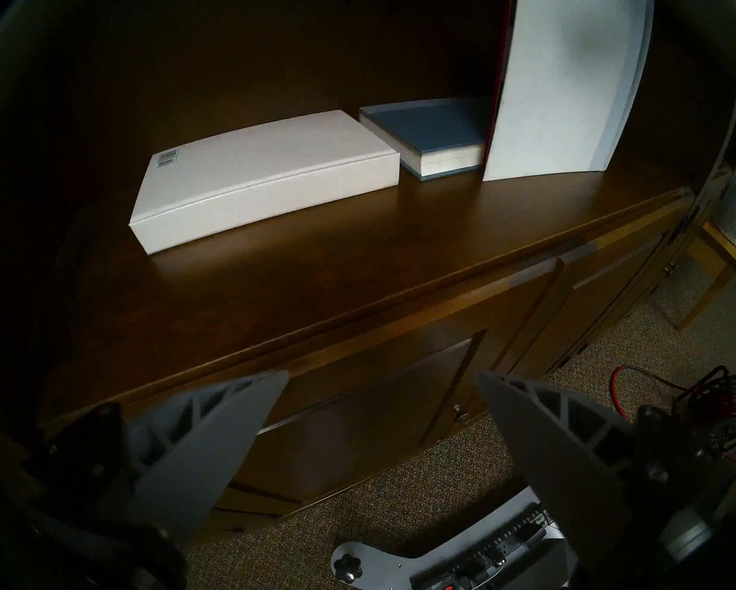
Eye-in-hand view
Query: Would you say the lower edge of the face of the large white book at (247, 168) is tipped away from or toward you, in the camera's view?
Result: toward
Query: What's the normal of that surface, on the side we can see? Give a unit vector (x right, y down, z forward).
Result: [-0.03, -0.64, -0.76]
